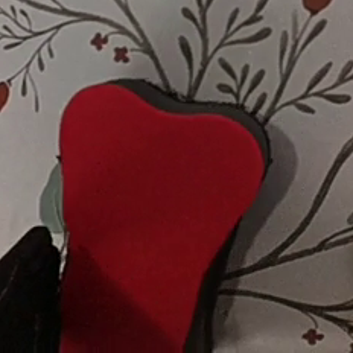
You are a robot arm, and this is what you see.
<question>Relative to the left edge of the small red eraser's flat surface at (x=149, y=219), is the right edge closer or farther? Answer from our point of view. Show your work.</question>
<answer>Normal (right, down, forward): x=-0.24, y=0.26, z=-0.94
Result: Closer.</answer>
